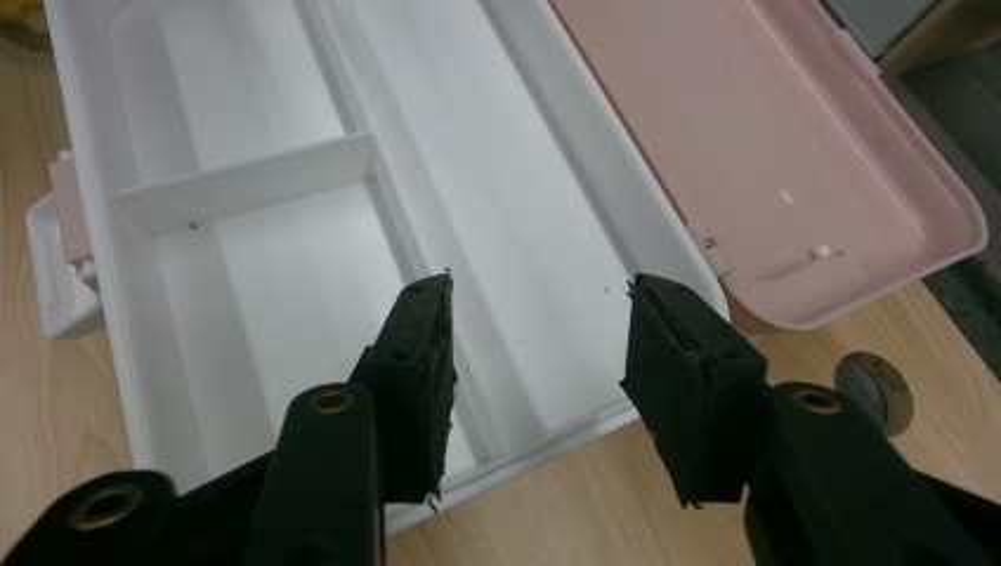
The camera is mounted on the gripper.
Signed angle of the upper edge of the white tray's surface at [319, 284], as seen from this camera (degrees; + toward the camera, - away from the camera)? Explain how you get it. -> Normal (right, down, forward): x=0.16, y=-0.36, z=-0.92
Result: -21
